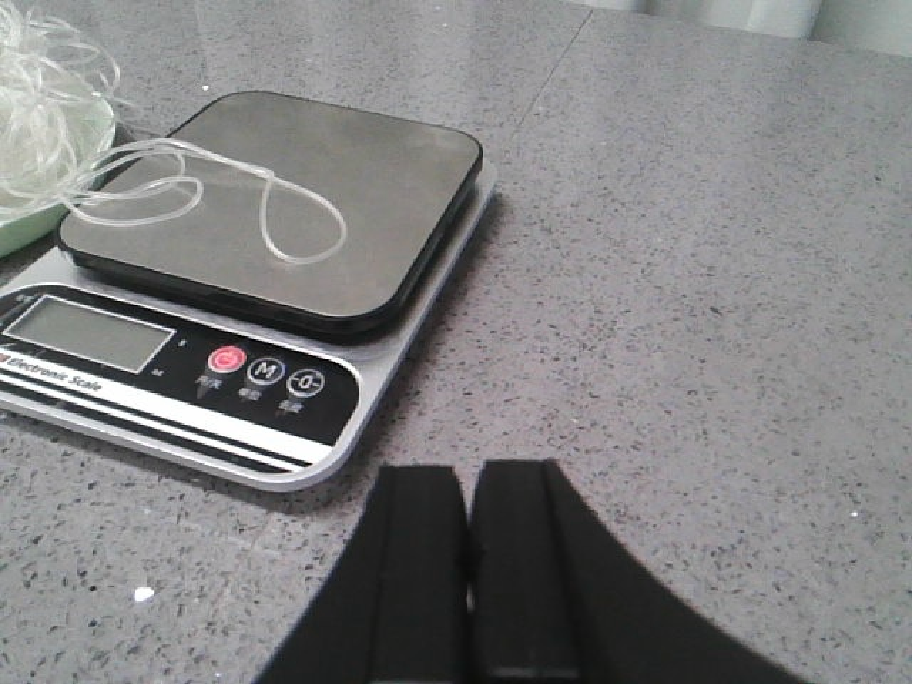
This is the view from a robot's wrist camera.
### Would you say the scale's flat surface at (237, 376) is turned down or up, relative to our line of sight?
Up.

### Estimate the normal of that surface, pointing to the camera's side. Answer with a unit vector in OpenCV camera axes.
(0.01, -0.65, -0.76)

